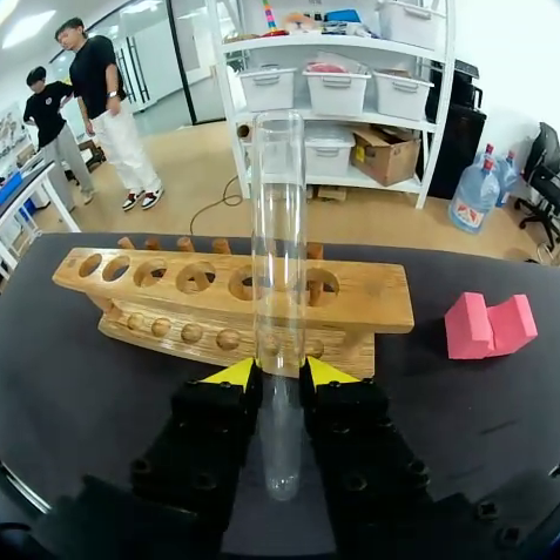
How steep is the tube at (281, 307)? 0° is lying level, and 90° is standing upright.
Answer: 35 degrees
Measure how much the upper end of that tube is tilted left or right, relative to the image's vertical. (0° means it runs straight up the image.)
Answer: 0 degrees
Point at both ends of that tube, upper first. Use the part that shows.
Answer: (281, 110) and (283, 500)
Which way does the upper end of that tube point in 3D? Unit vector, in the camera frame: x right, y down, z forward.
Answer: [0.00, -1.00, 0.02]
